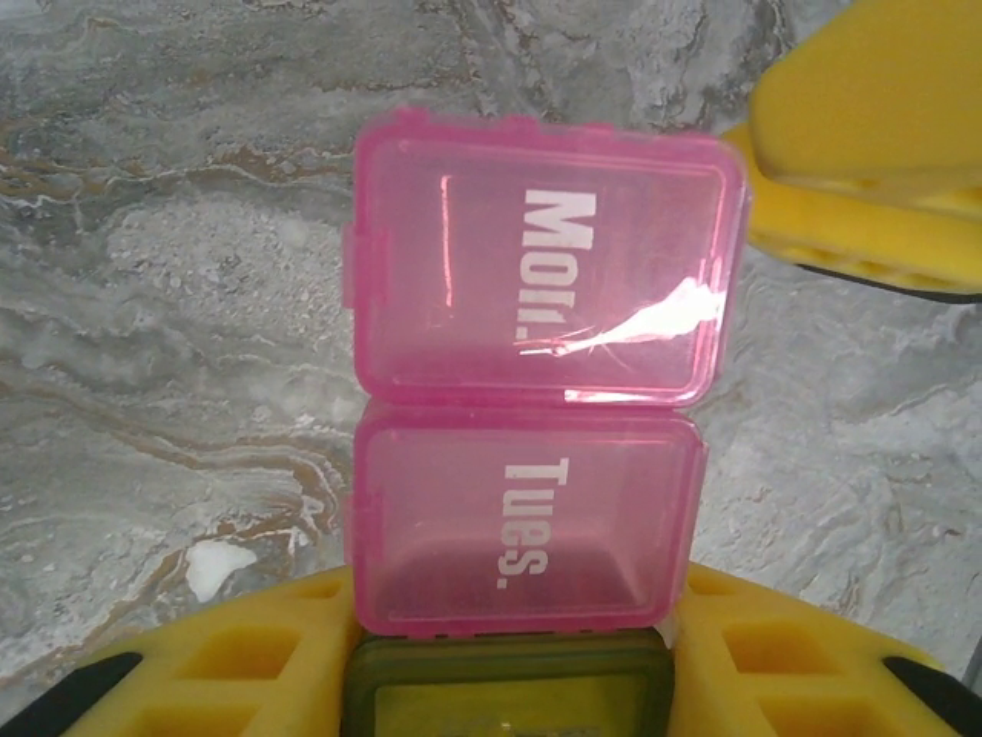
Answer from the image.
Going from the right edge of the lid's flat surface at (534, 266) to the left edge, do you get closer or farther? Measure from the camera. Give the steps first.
Normal (right, down, forward): [0.11, 0.29, -0.95]
Result: closer
